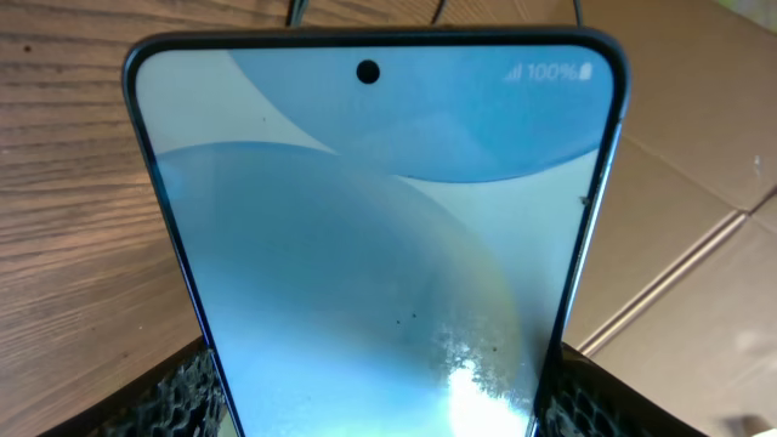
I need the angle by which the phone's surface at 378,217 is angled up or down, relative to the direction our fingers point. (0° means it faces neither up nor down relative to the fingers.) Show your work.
Normal (right, down, forward): [-0.05, 0.46, -0.89]
Fingers: [0.01, -0.44, 0.90]
Result: down by 2 degrees

